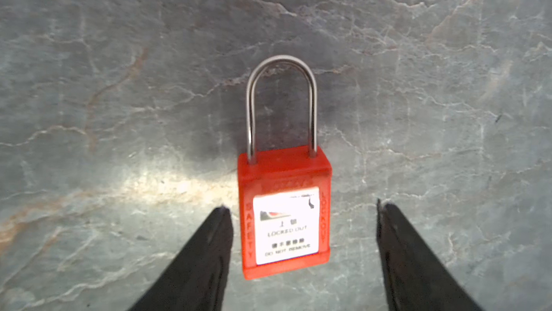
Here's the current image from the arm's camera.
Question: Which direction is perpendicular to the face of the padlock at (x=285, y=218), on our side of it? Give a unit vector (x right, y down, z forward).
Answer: [0.15, 0.46, -0.87]

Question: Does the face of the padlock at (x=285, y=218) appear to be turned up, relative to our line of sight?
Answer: No

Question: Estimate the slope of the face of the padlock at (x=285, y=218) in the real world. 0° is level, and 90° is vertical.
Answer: 1°

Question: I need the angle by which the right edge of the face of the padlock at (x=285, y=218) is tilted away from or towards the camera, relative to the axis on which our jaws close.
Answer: 13° away

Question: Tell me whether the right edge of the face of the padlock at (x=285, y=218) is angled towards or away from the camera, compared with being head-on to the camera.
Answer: Away

